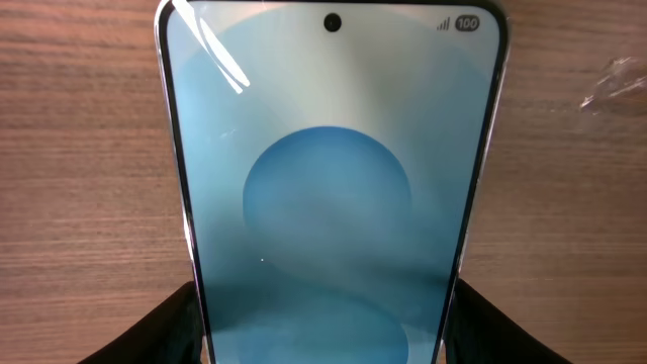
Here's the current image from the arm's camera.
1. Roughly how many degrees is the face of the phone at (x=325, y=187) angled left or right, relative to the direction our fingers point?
right by 2°
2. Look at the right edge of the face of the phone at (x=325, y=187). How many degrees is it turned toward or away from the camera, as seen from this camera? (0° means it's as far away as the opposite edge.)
away from the camera by 2°
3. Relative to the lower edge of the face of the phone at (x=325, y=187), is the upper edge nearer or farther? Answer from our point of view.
nearer
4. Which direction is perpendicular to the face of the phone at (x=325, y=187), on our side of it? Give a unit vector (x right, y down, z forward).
x=0.02, y=0.33, z=-0.94
